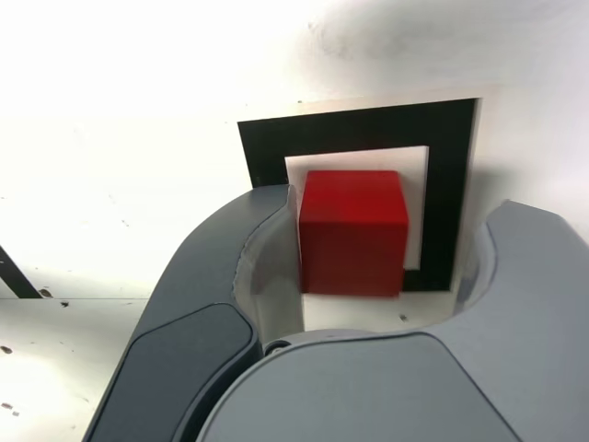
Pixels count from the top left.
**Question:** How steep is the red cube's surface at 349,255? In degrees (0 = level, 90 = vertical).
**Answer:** 6 degrees.

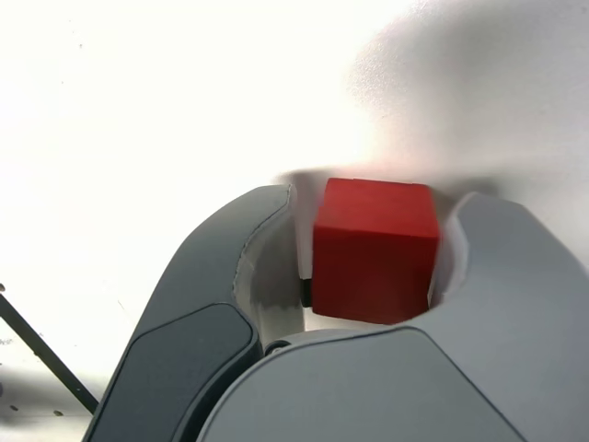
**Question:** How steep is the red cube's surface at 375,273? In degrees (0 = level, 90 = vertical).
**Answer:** 6 degrees.

